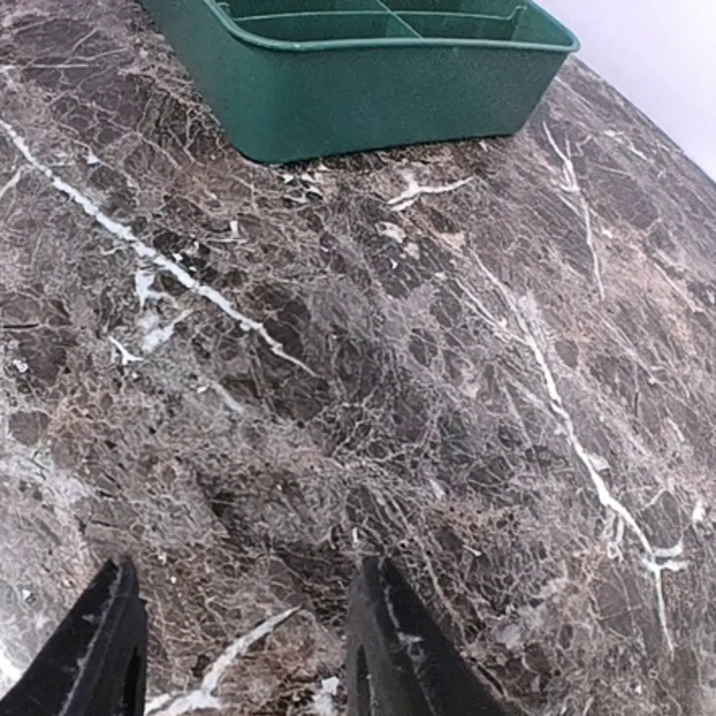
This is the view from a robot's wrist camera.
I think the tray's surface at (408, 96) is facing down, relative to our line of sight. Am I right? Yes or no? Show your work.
Normal (right, down, forward): [0.41, 0.88, -0.26]
Result: Yes.
